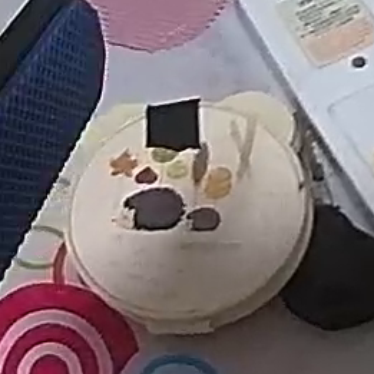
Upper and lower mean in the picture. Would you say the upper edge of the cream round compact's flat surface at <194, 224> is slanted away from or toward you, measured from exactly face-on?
away
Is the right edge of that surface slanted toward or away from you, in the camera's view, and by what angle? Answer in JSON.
{"direction": "toward", "degrees": 20}
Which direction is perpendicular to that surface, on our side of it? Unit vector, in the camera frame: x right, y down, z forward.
[-0.30, -0.48, -0.82]
